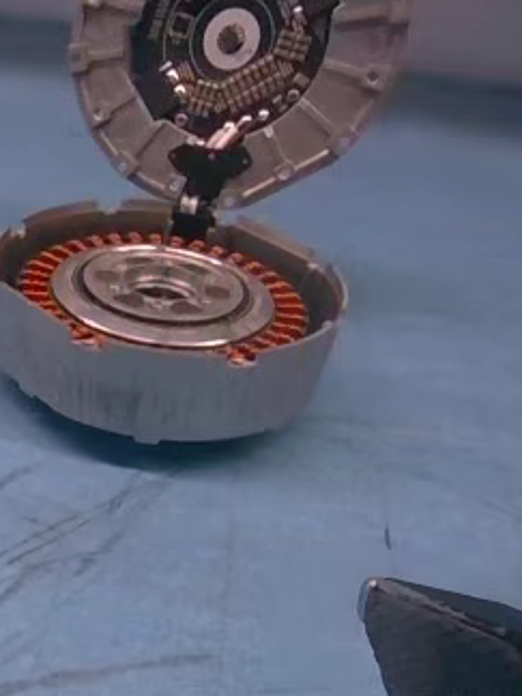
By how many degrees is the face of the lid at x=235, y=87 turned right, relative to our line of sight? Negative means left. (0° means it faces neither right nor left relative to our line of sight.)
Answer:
-3
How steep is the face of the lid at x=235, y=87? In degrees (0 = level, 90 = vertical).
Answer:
74°
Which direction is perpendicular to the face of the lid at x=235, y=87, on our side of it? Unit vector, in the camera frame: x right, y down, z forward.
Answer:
(-0.03, 0.25, -0.97)
